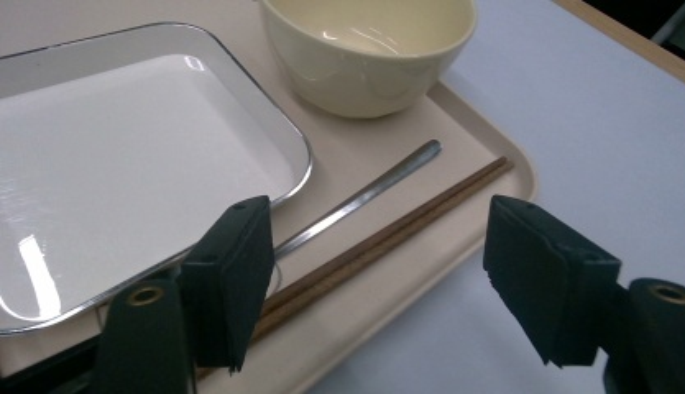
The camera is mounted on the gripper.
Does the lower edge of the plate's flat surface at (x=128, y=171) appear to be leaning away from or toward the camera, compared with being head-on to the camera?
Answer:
toward the camera
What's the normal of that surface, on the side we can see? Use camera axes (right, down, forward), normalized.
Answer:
[0.14, -0.54, -0.83]
